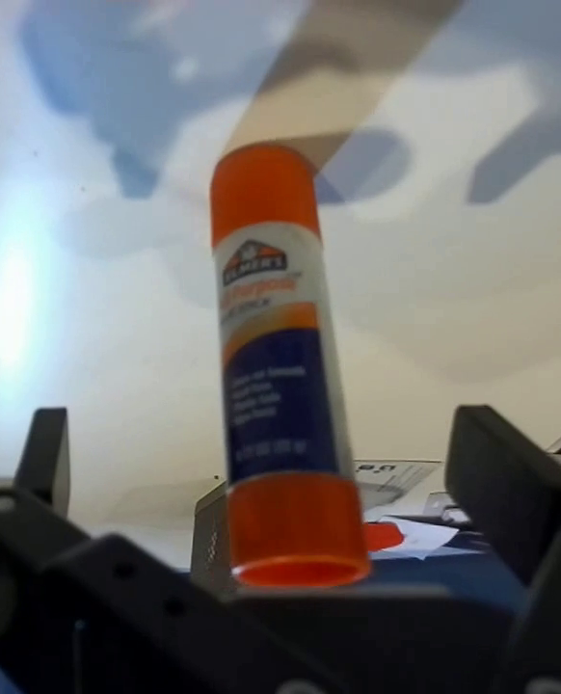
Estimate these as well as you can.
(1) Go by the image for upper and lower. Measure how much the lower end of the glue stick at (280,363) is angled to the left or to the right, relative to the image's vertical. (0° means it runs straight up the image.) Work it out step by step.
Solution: Ends: lower (305,587); upper (256,144)
Result: 6° right.
